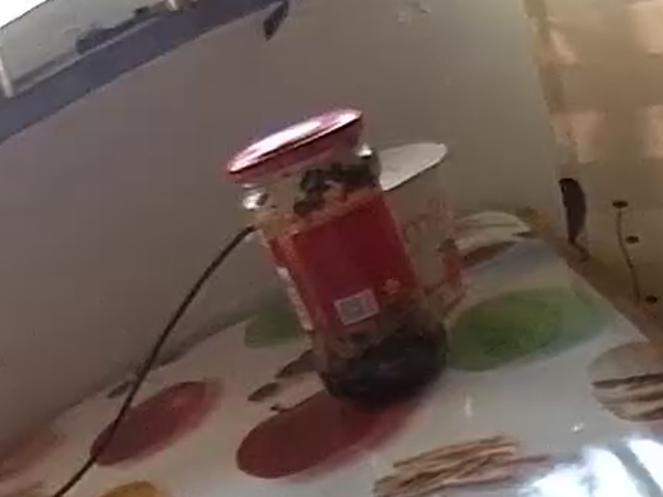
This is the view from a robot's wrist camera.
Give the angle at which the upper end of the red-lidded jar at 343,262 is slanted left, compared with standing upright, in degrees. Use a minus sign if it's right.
0
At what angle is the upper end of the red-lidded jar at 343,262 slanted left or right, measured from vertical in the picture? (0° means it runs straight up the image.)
Left by 23°.
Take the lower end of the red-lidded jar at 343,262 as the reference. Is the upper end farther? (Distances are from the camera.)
No.
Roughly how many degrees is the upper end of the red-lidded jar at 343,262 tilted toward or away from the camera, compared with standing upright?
Away by 2°.
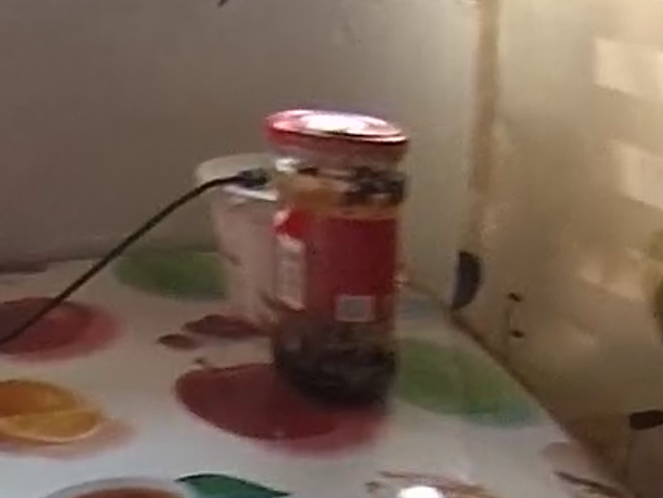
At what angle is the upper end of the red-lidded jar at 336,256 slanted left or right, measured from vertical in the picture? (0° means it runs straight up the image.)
Right by 3°.
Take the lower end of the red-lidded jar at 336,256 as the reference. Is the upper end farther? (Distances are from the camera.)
No.
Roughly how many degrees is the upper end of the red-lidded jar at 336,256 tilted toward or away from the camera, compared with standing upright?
Away by 1°.
